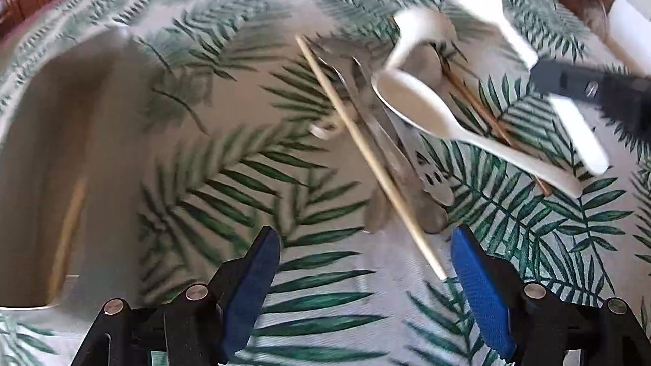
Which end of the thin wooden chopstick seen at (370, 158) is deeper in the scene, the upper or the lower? upper
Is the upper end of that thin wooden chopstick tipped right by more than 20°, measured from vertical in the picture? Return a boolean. false
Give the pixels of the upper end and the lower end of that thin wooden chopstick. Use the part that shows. (296, 36) and (445, 279)
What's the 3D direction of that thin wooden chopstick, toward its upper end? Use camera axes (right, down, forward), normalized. [-0.42, -0.82, 0.40]
